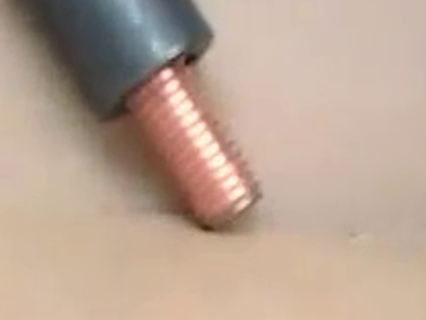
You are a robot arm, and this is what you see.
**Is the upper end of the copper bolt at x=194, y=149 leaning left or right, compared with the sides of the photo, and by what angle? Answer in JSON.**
{"direction": "left", "degrees": 34}

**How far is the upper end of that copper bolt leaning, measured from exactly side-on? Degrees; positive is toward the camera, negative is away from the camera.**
5

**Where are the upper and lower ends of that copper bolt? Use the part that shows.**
x=146, y=78 and x=240, y=219

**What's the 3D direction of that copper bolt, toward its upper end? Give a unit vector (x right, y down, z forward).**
[-0.56, -0.82, -0.11]

